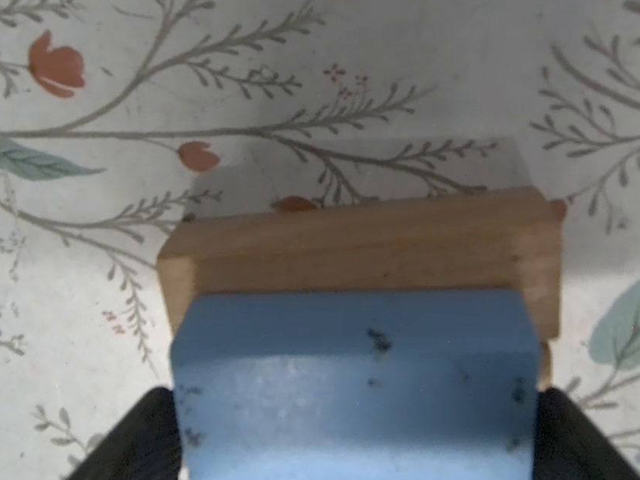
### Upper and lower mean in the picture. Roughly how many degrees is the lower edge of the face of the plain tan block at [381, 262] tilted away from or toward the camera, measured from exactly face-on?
Away from the camera by 24 degrees

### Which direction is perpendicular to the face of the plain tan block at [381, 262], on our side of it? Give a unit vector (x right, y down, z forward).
[-0.09, 0.37, -0.92]

